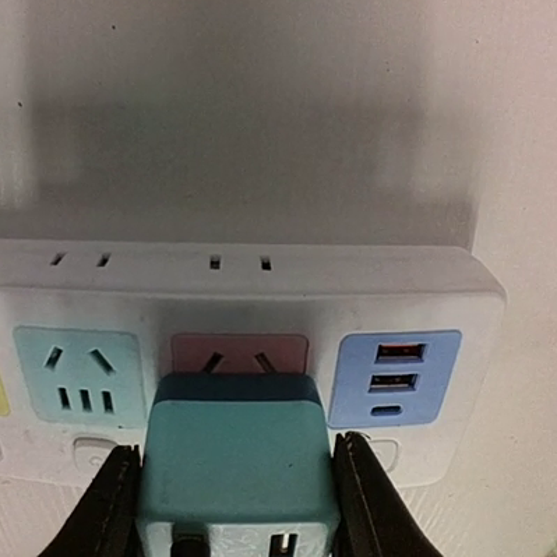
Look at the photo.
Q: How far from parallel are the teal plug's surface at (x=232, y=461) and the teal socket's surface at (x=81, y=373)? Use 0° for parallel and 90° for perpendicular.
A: 82°.
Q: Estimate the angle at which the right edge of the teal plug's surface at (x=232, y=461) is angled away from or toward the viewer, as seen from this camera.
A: Away by 1°.
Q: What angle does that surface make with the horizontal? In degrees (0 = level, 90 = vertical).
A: 84°.
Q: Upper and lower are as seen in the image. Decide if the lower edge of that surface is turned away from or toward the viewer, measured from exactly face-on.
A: Toward.
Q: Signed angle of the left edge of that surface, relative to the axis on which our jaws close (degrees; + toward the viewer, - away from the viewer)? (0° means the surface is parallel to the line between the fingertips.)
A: 2
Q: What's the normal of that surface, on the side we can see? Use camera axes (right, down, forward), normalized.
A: (0.06, -0.82, -0.57)
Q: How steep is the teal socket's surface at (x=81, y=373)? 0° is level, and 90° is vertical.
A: 2°.
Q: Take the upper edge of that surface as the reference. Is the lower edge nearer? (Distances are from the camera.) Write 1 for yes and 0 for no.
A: 0
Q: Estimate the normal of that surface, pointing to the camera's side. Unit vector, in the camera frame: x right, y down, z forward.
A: (0.11, 0.45, -0.89)
